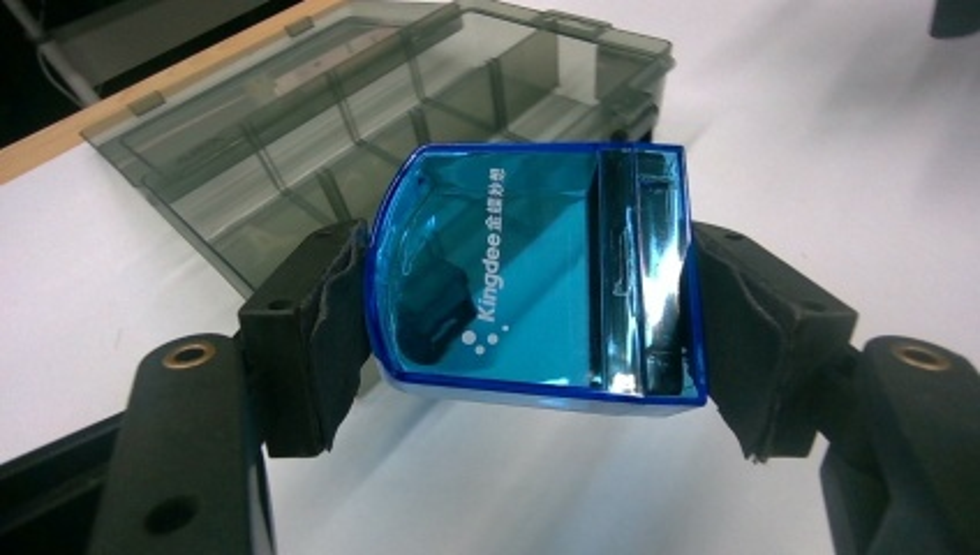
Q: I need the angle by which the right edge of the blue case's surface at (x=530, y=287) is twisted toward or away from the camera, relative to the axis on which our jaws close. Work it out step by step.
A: Normal (right, down, forward): [-0.10, -0.36, -0.93]
Line between the fingertips: [1.00, 0.00, 0.00]
Result: 5 deg toward the camera.
